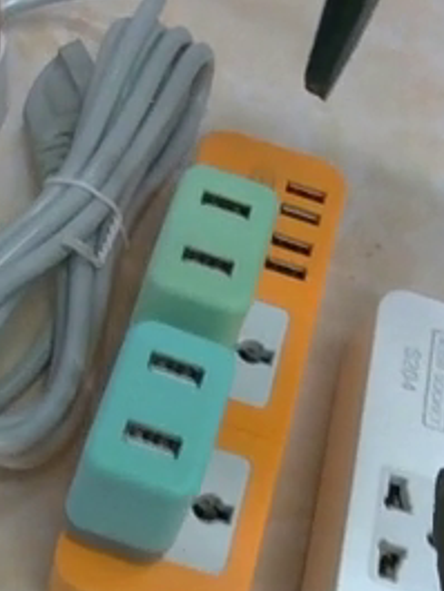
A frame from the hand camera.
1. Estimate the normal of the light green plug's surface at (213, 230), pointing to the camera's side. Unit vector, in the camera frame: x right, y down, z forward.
[0.22, -0.53, -0.82]
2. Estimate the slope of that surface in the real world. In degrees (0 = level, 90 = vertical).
1°
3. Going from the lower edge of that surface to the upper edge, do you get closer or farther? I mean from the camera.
farther
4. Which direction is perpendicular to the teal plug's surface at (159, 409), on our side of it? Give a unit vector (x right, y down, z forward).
[0.26, -0.53, -0.81]
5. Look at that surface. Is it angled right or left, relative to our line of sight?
right
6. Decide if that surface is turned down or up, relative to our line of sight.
up
